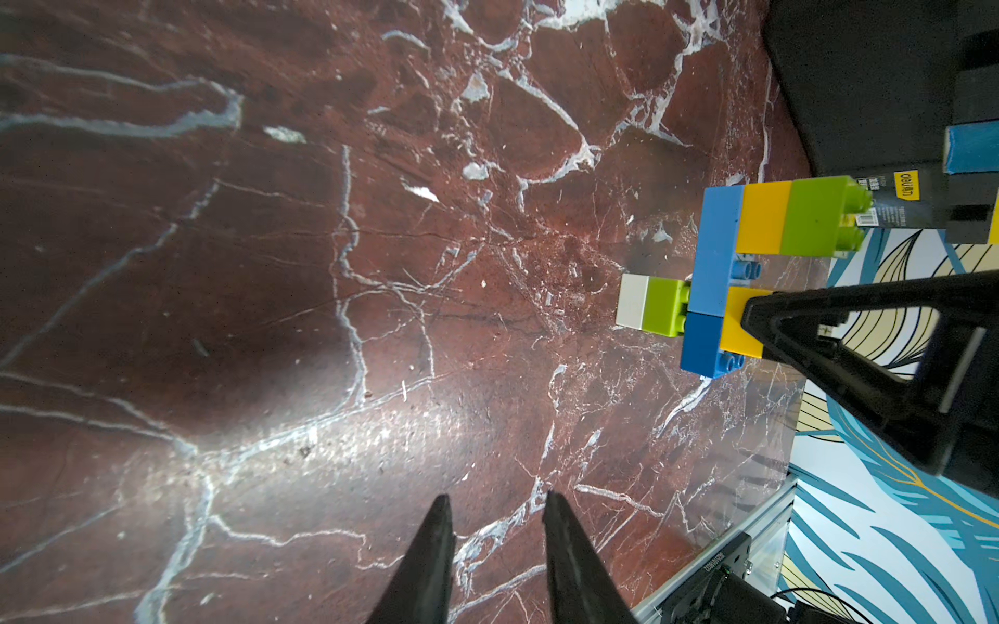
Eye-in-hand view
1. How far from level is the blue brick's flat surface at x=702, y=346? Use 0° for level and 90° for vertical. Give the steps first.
Normal (right, down, forward): [-0.70, 0.08, -0.71]
Up: [0.58, 0.16, -0.80]
Result: 80°.
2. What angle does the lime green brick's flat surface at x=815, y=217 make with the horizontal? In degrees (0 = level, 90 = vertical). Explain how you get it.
Normal (right, down, forward): [-0.69, 0.12, -0.71]
Up: [0.58, 0.16, -0.80]
Result: 79°.
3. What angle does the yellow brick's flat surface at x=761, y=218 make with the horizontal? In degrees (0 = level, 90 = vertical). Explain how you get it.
Normal (right, down, forward): [-0.66, 0.09, -0.75]
Up: [0.58, 0.16, -0.80]
Result: 76°.
